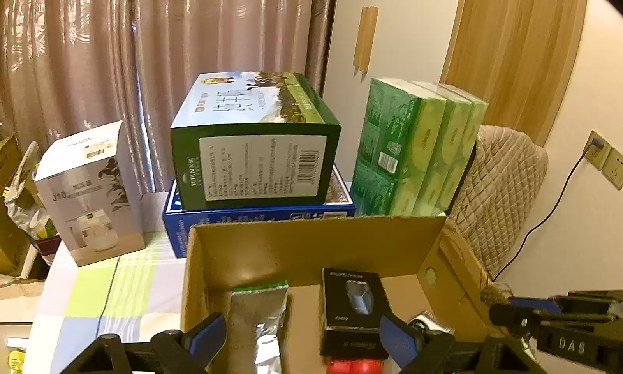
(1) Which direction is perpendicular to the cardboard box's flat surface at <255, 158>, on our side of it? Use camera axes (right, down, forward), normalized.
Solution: x=0.20, y=0.58, z=-0.79
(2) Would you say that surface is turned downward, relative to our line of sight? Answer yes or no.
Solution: yes
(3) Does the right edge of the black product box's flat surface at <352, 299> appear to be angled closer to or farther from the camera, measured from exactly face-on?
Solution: farther
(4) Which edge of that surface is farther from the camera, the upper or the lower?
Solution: upper
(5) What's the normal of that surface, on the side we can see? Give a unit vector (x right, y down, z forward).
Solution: x=0.14, y=-0.96, z=-0.23
